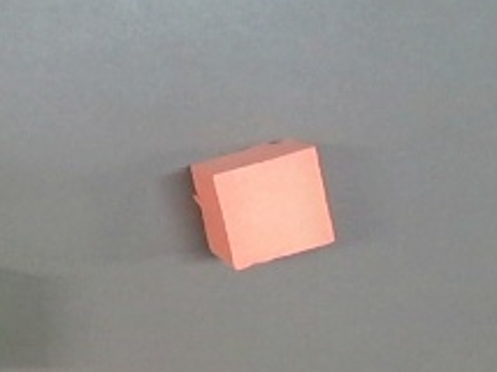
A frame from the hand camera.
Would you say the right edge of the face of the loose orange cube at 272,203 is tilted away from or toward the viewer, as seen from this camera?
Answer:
away from the viewer
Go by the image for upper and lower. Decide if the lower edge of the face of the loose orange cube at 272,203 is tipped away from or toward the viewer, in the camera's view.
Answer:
away from the viewer
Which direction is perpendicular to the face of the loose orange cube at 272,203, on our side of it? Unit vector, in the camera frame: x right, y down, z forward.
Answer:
[0.27, 0.13, -0.95]
